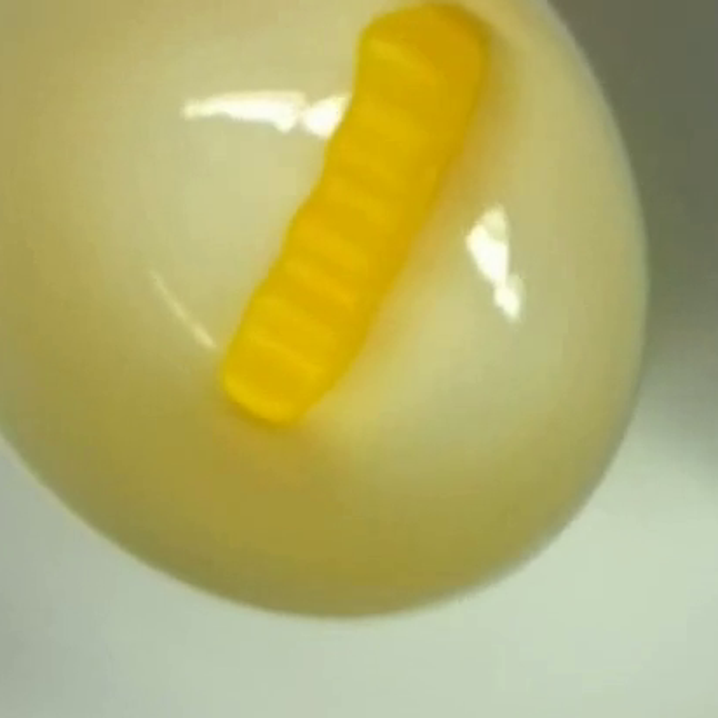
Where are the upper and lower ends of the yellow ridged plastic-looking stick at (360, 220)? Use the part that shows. (462, 8) and (262, 422)
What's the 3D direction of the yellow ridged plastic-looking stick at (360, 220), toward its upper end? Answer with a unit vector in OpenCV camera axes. [0.42, -0.82, -0.38]
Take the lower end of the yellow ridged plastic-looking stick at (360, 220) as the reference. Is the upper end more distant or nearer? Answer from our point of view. Nearer
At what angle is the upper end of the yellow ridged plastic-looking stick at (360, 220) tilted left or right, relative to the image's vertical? 26 deg right
